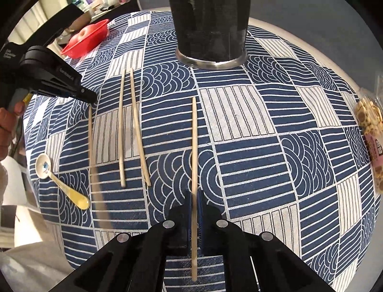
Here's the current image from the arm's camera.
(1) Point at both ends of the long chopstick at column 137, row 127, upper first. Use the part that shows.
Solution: column 131, row 67 and column 149, row 186
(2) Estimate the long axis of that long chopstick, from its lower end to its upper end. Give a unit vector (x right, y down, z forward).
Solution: [-0.29, -0.88, 0.36]
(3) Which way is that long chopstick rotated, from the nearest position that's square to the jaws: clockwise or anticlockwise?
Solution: anticlockwise
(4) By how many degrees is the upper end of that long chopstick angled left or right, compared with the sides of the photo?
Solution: 8° left
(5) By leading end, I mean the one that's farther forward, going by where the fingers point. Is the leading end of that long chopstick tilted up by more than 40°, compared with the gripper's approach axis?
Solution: yes
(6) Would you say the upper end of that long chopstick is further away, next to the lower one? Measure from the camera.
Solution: yes
